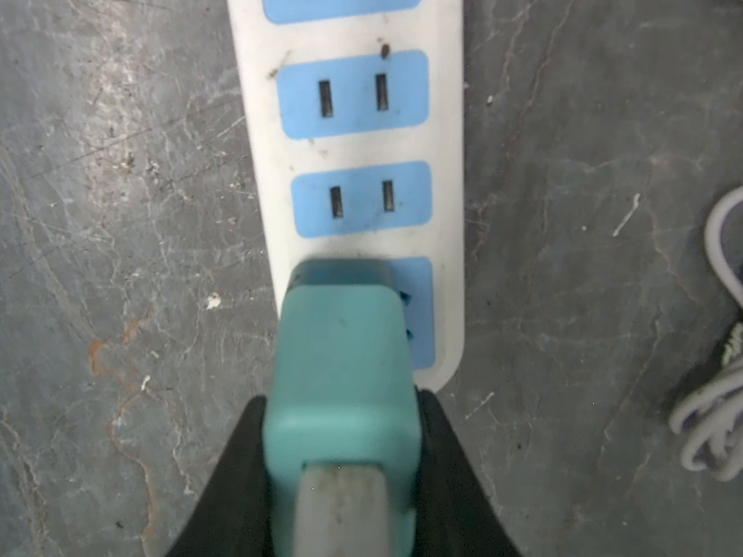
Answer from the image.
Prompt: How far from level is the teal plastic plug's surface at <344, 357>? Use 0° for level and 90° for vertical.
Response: 82°

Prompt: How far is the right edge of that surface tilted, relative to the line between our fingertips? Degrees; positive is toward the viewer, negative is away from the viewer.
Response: -1

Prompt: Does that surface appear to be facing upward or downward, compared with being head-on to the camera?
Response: up

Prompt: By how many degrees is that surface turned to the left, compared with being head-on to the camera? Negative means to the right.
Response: -3

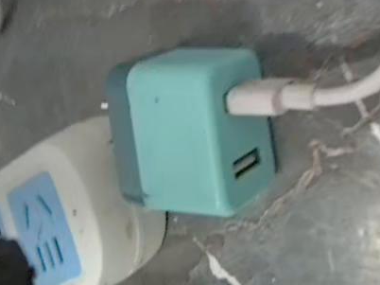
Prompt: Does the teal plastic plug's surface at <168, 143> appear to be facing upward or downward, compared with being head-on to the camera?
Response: down

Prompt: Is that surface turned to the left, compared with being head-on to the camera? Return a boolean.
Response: true

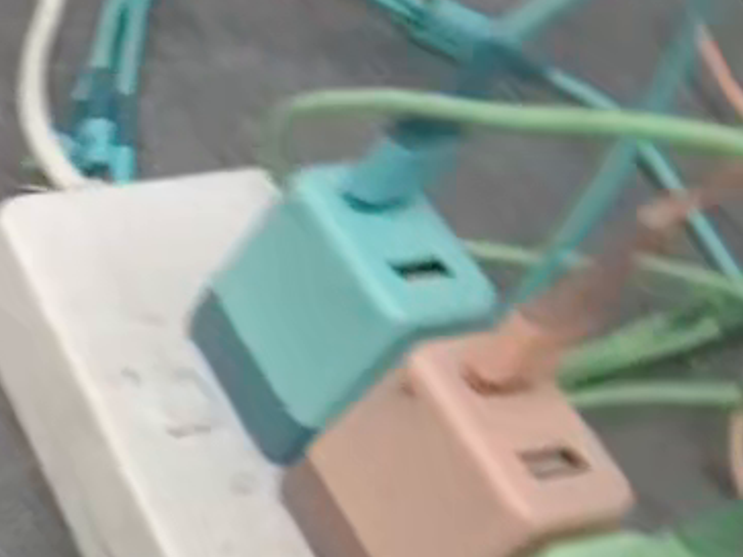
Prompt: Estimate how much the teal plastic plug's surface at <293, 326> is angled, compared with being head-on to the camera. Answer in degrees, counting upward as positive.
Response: -8

